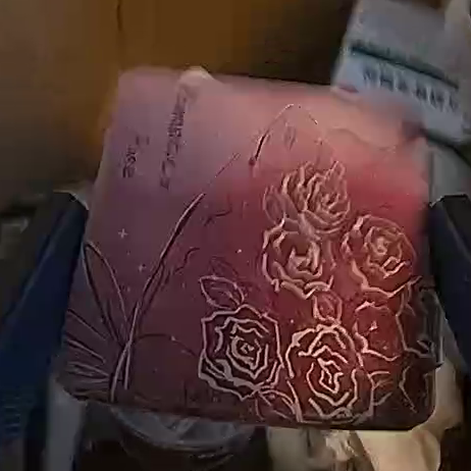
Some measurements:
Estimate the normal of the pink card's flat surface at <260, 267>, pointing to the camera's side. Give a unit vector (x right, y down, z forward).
(-0.03, -0.28, -0.96)
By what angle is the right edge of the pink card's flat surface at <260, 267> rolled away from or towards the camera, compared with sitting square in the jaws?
1 deg towards the camera
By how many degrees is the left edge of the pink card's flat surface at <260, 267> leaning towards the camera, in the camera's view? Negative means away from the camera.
0
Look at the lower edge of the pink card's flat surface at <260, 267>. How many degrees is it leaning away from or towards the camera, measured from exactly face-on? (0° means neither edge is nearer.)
14 deg towards the camera
